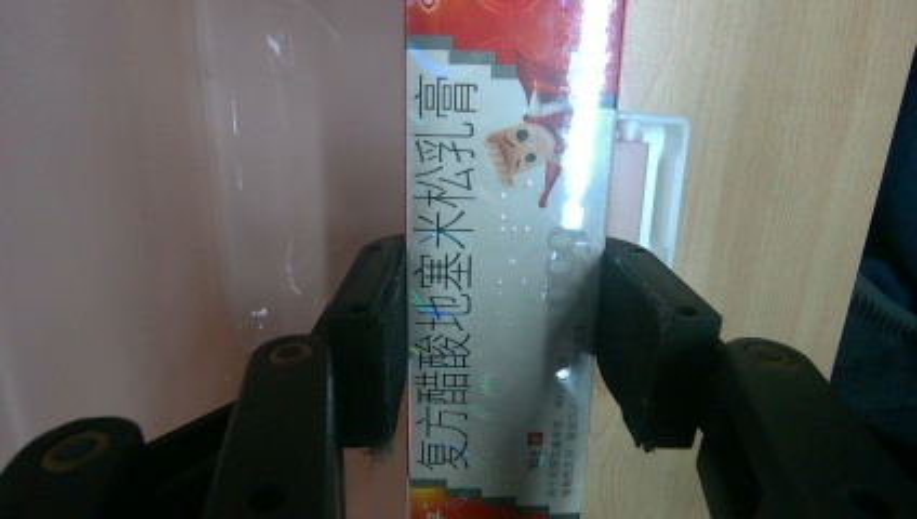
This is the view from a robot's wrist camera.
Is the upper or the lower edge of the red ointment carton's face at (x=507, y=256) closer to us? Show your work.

Normal (right, down, forward): x=0.01, y=0.17, z=-0.98
Result: Upper

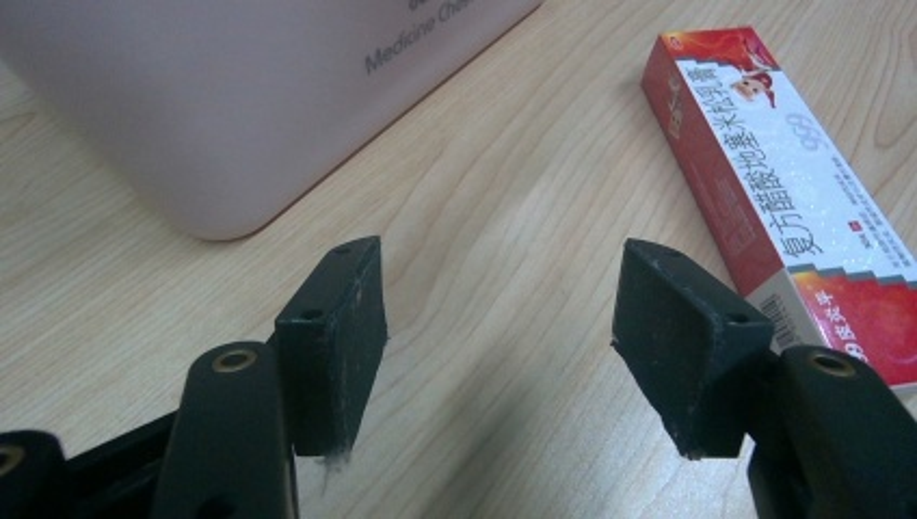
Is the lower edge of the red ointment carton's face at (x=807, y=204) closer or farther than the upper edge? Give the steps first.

Normal (right, down, forward): x=0.00, y=-0.48, z=-0.88
Result: Closer

